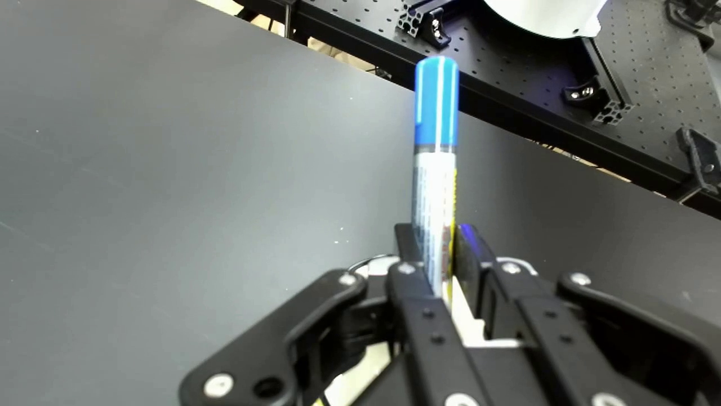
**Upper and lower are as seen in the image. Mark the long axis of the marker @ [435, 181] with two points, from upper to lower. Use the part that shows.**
[435, 56] and [436, 301]

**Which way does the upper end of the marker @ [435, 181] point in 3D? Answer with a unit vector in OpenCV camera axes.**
[0.01, -1.00, 0.09]

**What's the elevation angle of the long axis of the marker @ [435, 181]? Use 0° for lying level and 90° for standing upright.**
31°

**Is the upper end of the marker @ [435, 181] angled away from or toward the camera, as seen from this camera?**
away

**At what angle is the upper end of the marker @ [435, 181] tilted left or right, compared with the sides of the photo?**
0°

